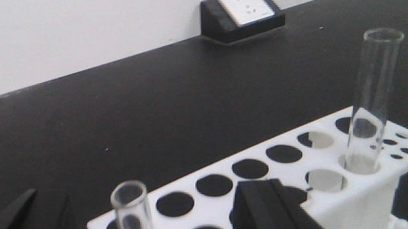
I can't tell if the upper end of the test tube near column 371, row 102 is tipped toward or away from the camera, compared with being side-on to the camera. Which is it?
Toward
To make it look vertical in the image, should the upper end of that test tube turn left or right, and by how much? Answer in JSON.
{"turn": "left", "degrees": 9}
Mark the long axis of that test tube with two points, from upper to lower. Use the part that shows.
column 383, row 28 and column 359, row 173
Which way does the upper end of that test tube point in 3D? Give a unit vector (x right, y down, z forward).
[-0.10, -0.82, -0.57]
